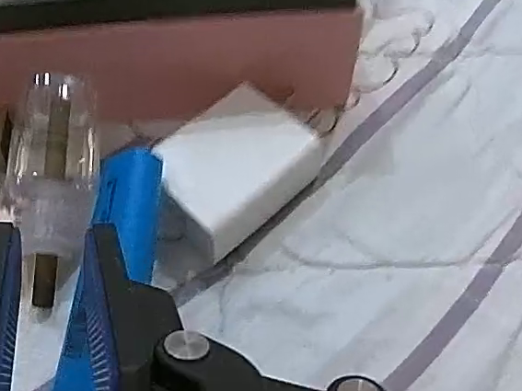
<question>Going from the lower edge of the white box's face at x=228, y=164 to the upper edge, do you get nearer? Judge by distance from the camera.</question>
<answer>No</answer>
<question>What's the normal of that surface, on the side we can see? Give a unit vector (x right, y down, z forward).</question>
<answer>[0.08, -0.55, -0.83]</answer>
